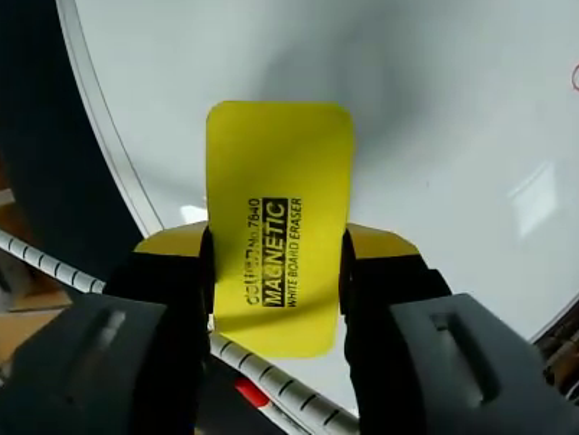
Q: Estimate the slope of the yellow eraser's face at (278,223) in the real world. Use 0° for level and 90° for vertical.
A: 4°
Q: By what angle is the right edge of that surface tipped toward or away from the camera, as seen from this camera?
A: 0°
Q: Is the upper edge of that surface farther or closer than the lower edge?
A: closer
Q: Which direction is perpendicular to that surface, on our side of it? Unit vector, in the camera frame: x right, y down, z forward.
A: (0.03, 0.31, -0.95)
